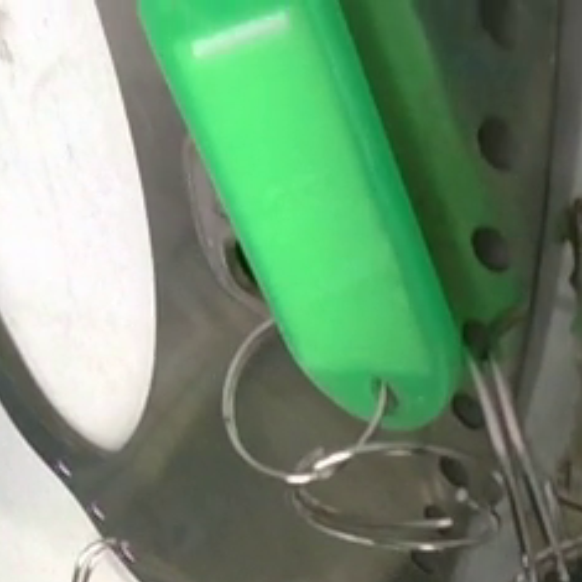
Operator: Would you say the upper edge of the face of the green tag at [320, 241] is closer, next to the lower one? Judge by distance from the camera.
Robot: yes
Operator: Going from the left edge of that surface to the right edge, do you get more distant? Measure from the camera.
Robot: no
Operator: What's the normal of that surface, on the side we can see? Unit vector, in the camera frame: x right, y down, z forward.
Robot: (-0.44, 0.51, -0.74)
